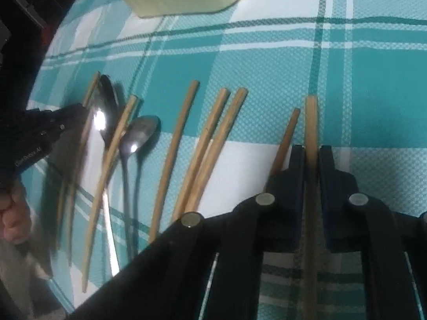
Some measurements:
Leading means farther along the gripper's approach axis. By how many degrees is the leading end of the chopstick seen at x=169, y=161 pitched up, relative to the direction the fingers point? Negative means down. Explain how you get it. Ends: upper x=196, y=80; lower x=152, y=243
Axis, lower to upper (right, down, forward): x=0.29, y=-0.96, z=0.02
Fingers: x=0.35, y=-0.52, z=0.78
Result: 51
